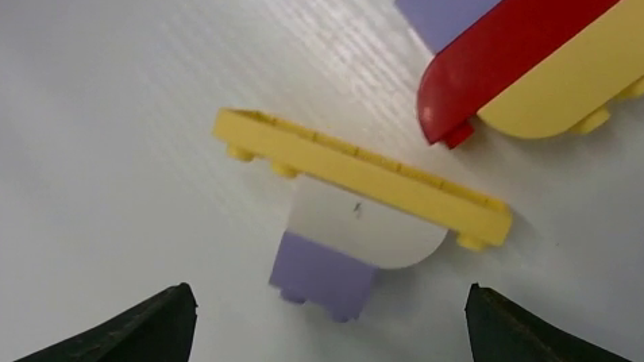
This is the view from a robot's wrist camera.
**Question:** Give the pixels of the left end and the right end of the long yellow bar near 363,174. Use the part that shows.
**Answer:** 215,120 and 509,228

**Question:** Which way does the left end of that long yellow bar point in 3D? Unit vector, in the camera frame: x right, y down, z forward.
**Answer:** (-0.92, -0.34, 0.22)

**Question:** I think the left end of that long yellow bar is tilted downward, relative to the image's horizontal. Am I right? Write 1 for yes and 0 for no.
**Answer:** 0

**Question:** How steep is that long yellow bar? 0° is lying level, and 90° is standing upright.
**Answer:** 0°

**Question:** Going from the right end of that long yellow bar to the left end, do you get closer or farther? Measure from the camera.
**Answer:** Farther

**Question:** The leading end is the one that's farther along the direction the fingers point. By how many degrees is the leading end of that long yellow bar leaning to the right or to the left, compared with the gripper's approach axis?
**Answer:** Left by 68°

